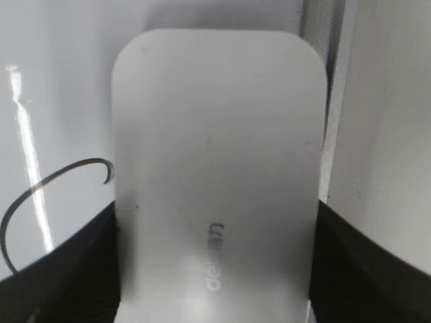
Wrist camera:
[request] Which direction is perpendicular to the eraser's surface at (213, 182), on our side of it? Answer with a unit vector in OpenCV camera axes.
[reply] (-0.04, 0.16, -0.99)
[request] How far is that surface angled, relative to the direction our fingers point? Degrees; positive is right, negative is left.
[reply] -4
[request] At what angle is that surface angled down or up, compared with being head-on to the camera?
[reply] down by 13 degrees
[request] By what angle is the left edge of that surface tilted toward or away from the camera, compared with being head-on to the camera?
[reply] away by 2 degrees
